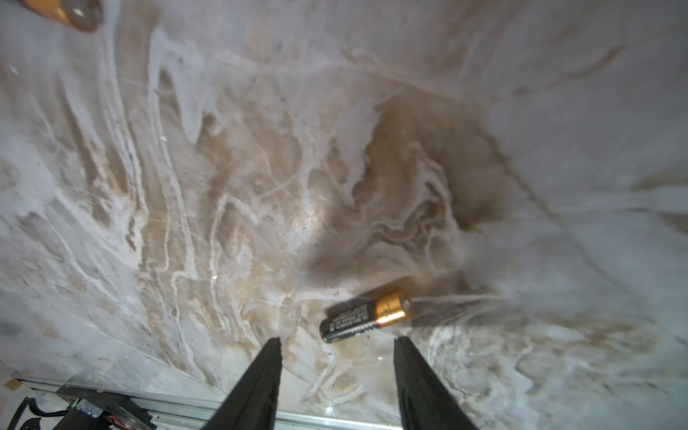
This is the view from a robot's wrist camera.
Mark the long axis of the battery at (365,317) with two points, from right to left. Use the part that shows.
(410,300) and (320,335)

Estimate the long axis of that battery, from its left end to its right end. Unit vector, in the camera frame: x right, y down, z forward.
x=0.72, y=-0.48, z=-0.50

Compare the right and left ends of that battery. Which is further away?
Left.

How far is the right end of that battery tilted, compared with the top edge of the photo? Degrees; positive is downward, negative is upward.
-21

